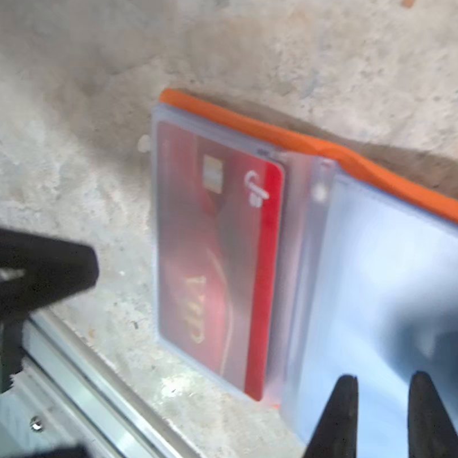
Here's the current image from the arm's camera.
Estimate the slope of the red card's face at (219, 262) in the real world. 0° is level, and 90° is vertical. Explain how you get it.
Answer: Normal (right, down, forward): (-0.71, 0.30, -0.63)
Up: (-0.69, 0.33, -0.65)
Result: 2°.
